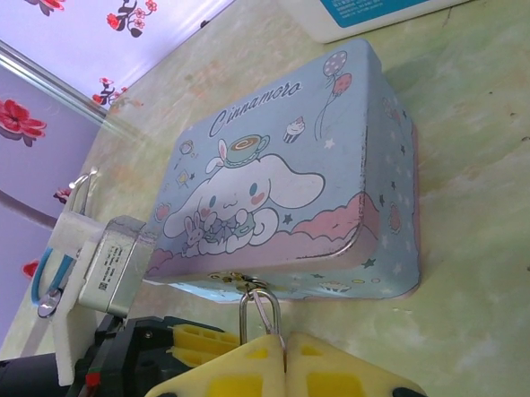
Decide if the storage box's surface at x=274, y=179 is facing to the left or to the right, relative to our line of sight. left
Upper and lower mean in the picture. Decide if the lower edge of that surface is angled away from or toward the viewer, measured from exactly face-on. toward
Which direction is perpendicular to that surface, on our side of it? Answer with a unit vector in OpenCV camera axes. (-0.66, -0.44, -0.62)
